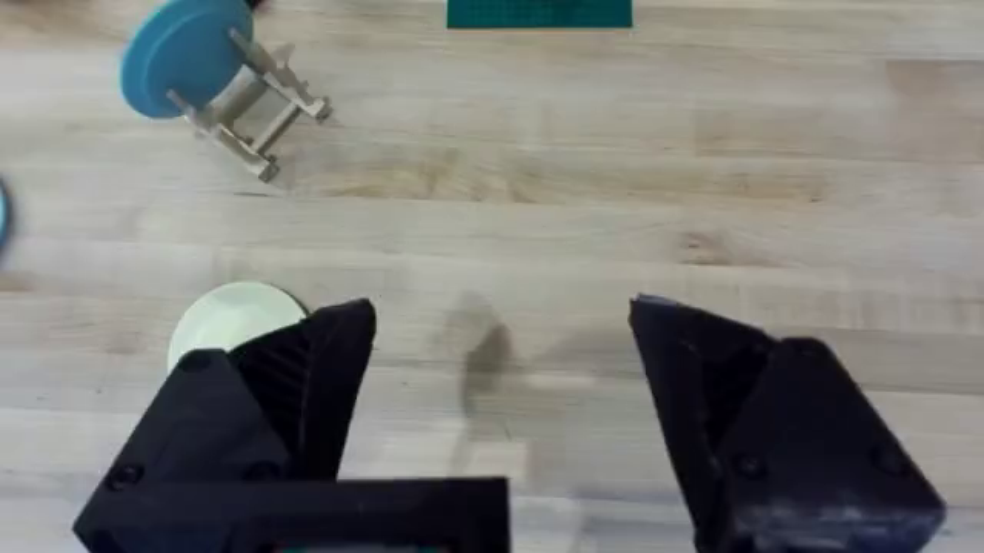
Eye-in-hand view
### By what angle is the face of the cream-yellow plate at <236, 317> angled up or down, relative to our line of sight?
Up by 5 deg

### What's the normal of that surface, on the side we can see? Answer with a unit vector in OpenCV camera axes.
x=-0.06, y=-0.14, z=-0.99

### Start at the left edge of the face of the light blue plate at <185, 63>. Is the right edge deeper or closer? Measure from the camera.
Deeper

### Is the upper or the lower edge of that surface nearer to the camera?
Upper

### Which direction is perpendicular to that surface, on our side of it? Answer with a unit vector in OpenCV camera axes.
x=0.75, y=0.66, z=-0.01

